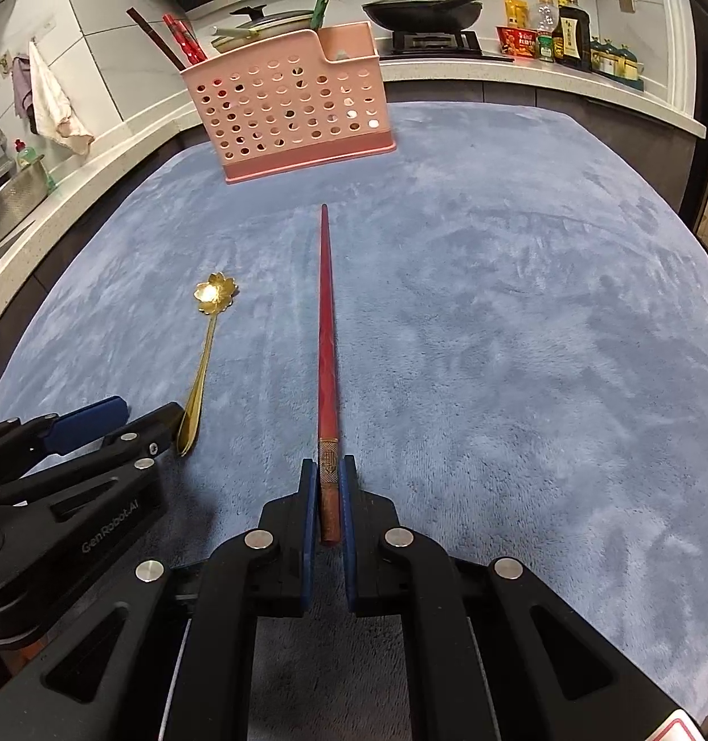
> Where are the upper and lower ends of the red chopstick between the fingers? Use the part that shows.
x=324, y=204 and x=331, y=545
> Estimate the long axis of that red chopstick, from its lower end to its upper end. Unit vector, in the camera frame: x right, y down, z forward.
[-0.06, -0.77, 0.64]
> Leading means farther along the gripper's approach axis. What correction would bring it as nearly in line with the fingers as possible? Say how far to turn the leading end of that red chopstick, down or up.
Turn it 37° down.
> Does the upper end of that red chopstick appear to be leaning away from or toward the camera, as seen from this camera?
Away.
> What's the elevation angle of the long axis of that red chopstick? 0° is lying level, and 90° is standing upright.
5°.
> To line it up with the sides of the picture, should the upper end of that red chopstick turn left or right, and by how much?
Turn it 1° right.
